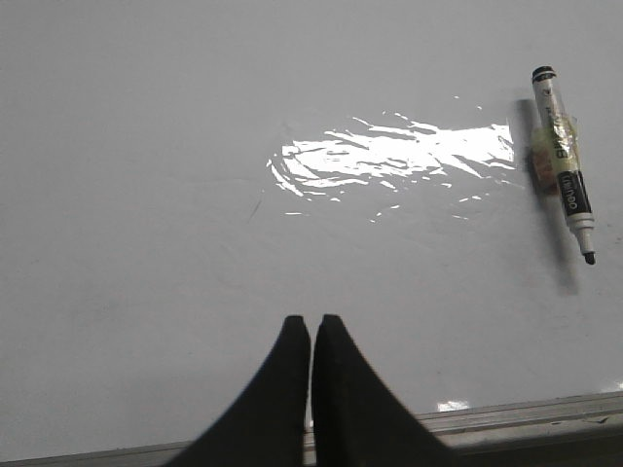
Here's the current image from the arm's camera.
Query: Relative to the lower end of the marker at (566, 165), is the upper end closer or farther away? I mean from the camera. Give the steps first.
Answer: Ends: upper (543, 66); lower (590, 264)
Axis, lower to upper (right, down, forward): x=-0.02, y=-0.95, z=0.32
Result: farther away
